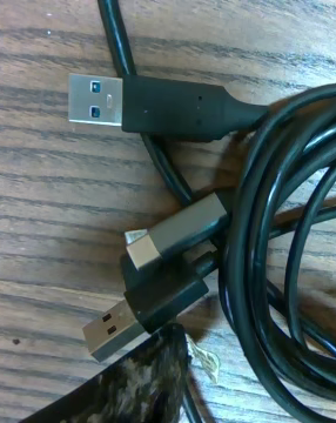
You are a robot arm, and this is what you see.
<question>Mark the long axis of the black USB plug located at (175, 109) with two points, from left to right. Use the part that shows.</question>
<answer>(69, 99) and (266, 117)</answer>
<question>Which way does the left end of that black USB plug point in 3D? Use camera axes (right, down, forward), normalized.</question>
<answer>(-1.00, -0.03, 0.09)</answer>
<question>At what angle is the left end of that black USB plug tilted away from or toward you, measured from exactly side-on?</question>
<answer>Away from me by 5 degrees</answer>
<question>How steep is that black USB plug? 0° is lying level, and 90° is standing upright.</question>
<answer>3 degrees</answer>
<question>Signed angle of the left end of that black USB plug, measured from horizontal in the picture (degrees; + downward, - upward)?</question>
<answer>-5</answer>
